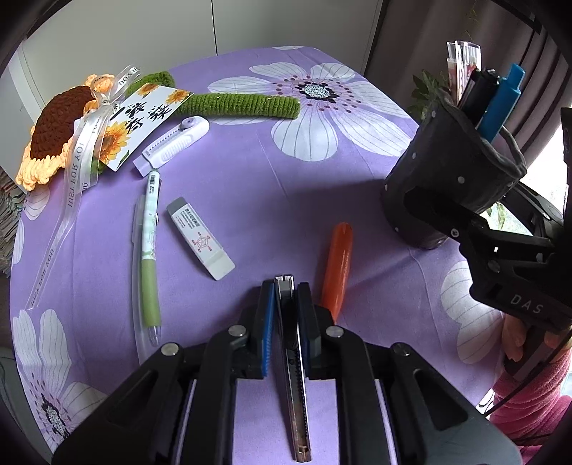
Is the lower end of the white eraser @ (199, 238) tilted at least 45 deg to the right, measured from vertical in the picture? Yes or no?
No.
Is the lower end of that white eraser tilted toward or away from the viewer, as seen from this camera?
Toward the viewer.
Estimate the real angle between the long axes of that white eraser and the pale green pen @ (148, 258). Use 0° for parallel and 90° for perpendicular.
30 deg.
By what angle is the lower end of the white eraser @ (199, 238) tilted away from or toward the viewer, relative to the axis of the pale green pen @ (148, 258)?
5 deg toward the viewer.
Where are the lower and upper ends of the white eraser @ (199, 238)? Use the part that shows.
(226, 274) and (173, 200)
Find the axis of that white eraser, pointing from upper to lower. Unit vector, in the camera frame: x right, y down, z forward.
x=0.67, y=0.70, z=-0.25
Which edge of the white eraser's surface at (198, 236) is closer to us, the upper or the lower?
The lower edge.
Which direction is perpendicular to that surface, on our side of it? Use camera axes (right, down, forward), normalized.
x=0.08, y=-0.43, z=-0.90
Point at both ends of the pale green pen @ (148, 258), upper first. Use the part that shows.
(155, 170) and (155, 346)
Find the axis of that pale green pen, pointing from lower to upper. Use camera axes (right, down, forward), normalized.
x=-0.21, y=-0.90, z=0.38
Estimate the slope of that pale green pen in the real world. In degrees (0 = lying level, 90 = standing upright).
2 deg.
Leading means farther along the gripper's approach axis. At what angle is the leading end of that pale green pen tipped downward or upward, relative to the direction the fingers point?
52 deg upward.
